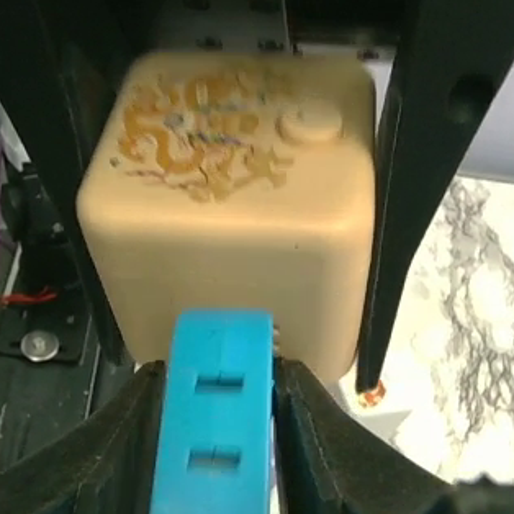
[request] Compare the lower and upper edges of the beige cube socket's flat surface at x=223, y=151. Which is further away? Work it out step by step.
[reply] Normal (right, down, forward): x=-0.03, y=-0.41, z=-0.91
Result: upper
